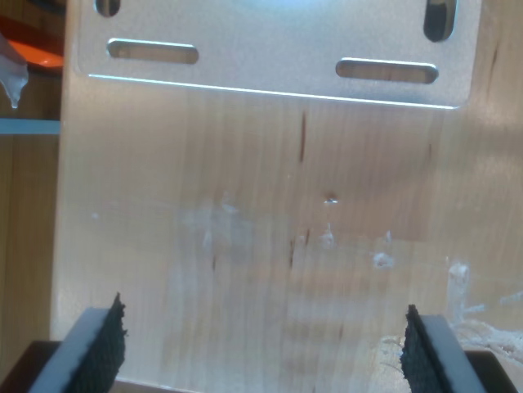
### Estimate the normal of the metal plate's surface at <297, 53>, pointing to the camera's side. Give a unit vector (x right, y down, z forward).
(-0.14, 0.21, -0.97)

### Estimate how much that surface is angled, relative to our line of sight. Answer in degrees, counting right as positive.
-4

